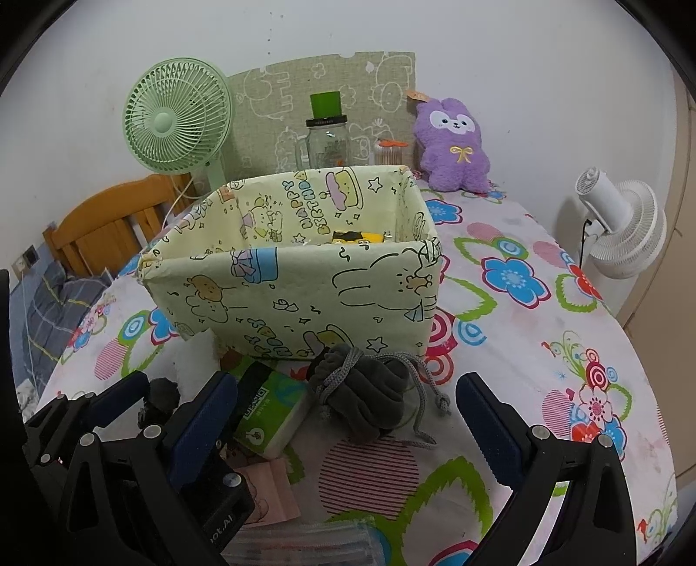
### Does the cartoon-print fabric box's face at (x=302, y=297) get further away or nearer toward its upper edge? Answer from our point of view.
Nearer.

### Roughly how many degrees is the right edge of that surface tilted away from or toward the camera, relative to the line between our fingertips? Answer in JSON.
{"direction": "toward", "degrees": 4}

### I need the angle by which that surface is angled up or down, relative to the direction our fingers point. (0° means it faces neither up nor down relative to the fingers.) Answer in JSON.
{"direction": "down", "degrees": 30}

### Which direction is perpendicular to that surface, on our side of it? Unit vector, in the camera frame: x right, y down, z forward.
(-0.06, 0.66, -0.75)

